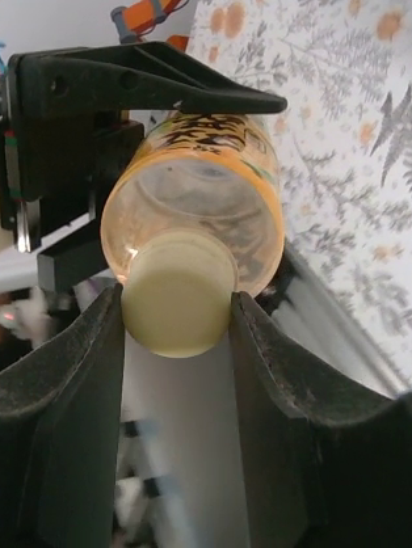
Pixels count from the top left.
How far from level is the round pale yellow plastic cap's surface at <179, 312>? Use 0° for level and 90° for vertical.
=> 63°
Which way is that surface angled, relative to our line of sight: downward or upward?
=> downward
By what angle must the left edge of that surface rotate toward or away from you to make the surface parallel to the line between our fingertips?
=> turn it 1° toward me
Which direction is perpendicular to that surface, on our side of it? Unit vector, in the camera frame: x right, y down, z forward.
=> [0.01, 0.31, -0.95]
